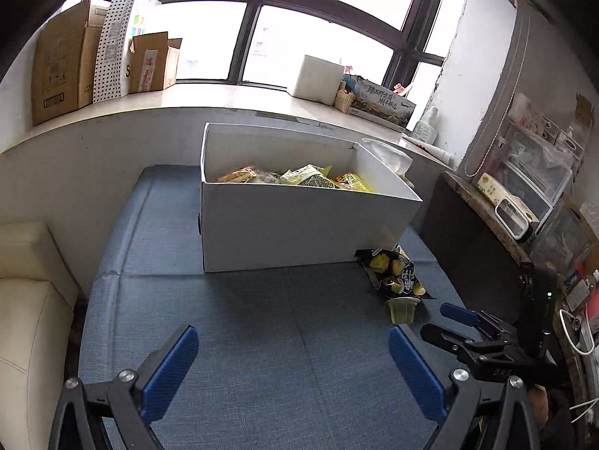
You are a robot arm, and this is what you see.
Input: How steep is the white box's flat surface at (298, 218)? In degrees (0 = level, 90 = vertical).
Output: 90°.
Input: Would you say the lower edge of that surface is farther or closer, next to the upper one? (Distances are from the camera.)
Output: Farther.
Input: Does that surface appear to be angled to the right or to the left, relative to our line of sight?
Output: Right.
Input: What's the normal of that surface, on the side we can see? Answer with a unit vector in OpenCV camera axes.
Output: x=0.31, y=0.65, z=-0.70
